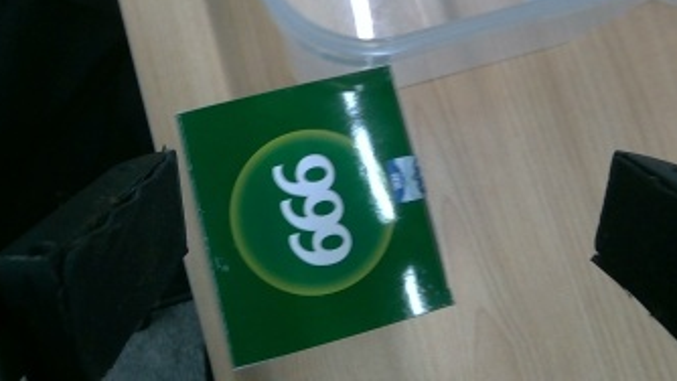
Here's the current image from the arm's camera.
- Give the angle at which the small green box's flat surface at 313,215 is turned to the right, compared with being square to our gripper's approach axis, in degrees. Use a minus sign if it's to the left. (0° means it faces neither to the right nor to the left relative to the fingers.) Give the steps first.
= Normal (right, down, forward): [0.07, 0.03, -1.00]
Fingers: [0.02, -0.41, 0.91]
Result: 6
